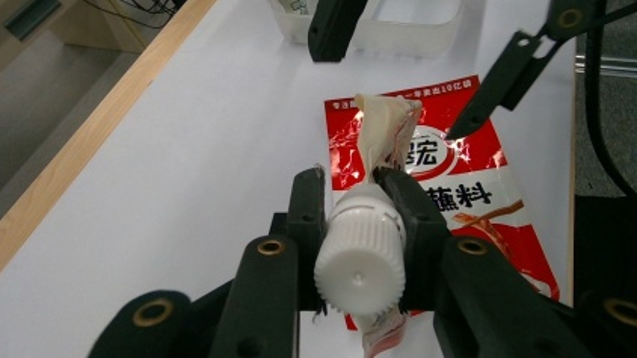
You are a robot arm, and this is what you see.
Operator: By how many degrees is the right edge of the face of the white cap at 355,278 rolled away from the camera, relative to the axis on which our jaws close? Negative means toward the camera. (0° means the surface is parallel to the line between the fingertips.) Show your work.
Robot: Normal (right, down, forward): [-0.08, 0.22, -0.97]
Line between the fingertips: [1.00, 0.00, 0.00]
Result: -5
